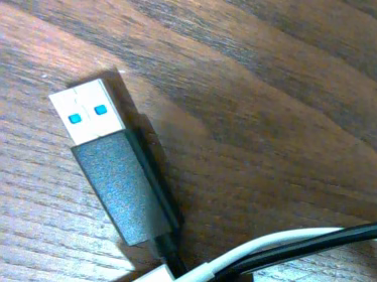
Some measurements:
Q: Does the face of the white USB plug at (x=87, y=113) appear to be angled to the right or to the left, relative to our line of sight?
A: left
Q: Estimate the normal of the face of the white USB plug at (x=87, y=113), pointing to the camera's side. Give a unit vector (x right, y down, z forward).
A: x=-0.31, y=0.03, z=-0.95
